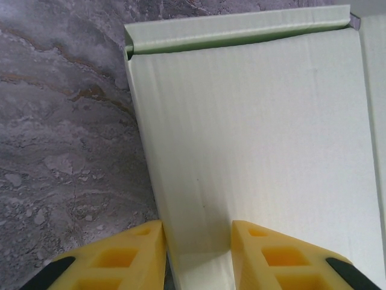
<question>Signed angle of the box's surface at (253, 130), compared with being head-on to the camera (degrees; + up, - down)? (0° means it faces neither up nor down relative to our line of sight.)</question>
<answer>0</answer>
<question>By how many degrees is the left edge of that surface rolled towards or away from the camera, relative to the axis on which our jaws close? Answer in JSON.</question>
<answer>{"direction": "towards", "degrees": 21}</answer>
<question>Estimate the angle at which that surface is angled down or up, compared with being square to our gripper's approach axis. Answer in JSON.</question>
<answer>{"direction": "up", "degrees": 22}</answer>
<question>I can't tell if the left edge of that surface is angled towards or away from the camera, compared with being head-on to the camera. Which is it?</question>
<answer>towards</answer>
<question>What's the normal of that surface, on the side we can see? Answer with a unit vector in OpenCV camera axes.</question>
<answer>x=0.33, y=0.05, z=-0.94</answer>
